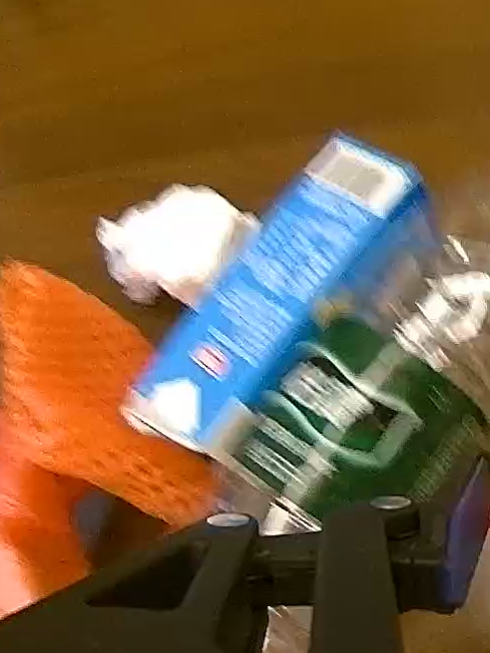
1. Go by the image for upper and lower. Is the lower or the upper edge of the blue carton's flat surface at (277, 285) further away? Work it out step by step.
Normal (right, down, forward): x=-0.43, y=-0.43, z=-0.79
Result: upper
